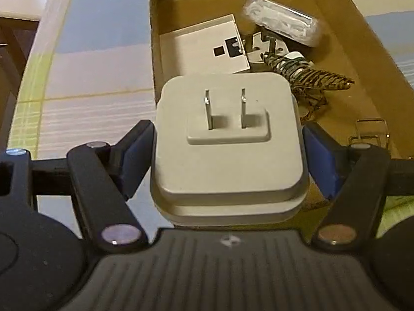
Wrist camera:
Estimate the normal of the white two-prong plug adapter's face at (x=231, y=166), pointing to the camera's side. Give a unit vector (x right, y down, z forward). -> x=-0.08, y=-0.47, z=-0.88
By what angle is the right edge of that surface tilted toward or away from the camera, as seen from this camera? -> Toward by 2°
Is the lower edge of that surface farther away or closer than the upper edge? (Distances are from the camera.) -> Closer
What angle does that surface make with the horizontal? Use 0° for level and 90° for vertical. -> 1°
